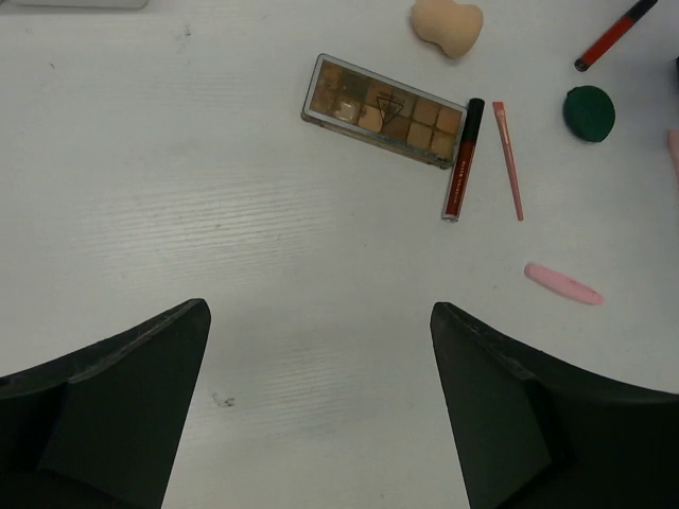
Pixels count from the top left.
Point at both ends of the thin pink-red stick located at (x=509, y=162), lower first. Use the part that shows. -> (x=521, y=221) and (x=497, y=101)
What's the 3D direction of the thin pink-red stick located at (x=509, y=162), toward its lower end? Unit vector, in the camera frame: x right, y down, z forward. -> [0.20, 0.98, 0.00]
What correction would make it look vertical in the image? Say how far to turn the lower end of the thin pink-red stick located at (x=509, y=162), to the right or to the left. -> Turn it 11° left
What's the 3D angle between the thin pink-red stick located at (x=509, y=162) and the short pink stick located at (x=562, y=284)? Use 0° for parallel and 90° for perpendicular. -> 56°
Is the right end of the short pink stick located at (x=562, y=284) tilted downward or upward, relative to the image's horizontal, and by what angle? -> 25° down
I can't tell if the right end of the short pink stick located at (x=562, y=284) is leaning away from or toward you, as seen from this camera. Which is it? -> Away
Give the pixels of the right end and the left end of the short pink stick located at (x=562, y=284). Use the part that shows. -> (x=602, y=303) and (x=525, y=267)
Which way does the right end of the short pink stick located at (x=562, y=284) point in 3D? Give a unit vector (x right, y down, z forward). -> [0.91, 0.38, 0.16]
